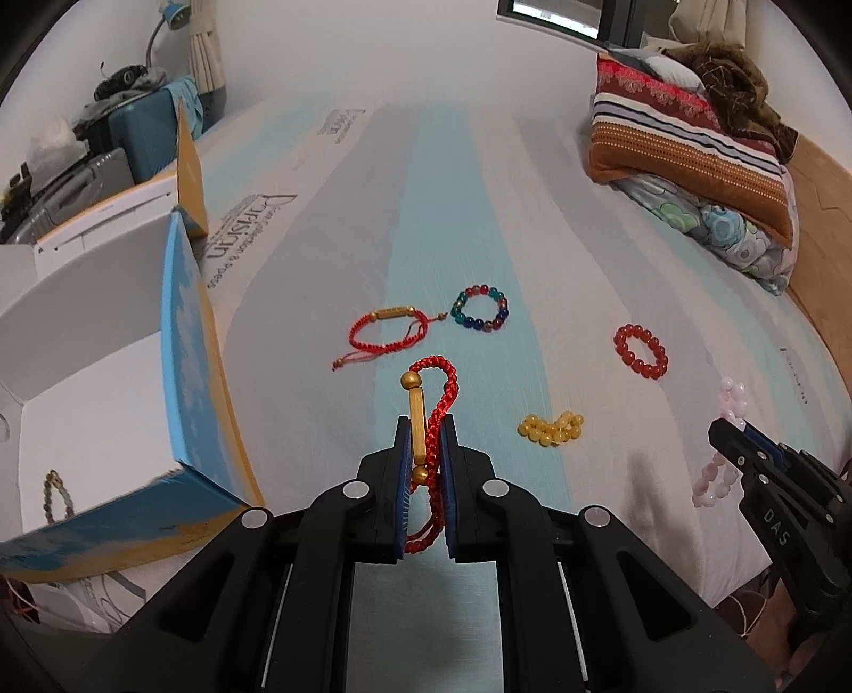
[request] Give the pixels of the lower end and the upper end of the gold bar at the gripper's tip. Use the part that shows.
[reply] (419, 464) and (416, 387)
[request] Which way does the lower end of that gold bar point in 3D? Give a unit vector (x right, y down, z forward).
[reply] (0.05, 0.68, -0.73)
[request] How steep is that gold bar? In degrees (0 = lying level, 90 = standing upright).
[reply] 7 deg
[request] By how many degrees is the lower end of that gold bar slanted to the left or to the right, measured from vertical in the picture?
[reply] right by 2 deg
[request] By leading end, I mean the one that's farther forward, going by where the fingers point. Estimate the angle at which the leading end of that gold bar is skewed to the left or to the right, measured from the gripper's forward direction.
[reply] left by 3 deg
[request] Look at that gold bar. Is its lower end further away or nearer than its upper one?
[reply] nearer
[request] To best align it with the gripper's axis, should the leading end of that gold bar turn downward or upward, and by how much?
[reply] turn it down by 29 deg
